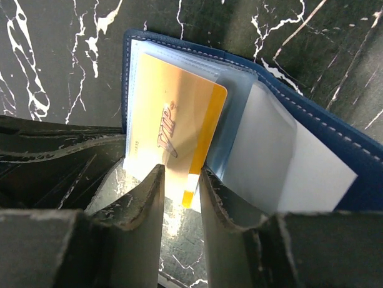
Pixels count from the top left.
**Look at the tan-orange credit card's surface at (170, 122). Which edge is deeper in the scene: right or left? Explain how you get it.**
Normal (right, down, forward): x=-0.45, y=0.44, z=-0.78
Result: The left edge.

